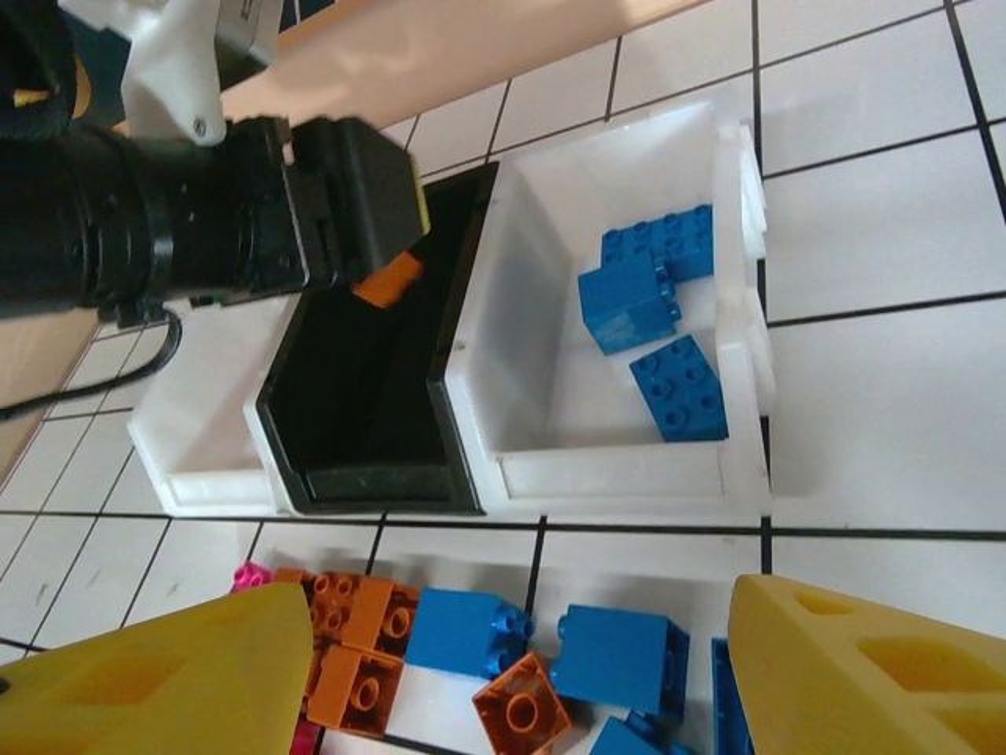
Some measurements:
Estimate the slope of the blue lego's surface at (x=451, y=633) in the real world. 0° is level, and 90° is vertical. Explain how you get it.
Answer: Normal (right, down, forward): x=-0.47, y=-0.52, z=-0.72
Up: x=-0.47, y=-0.51, z=-0.72
Result: 0°
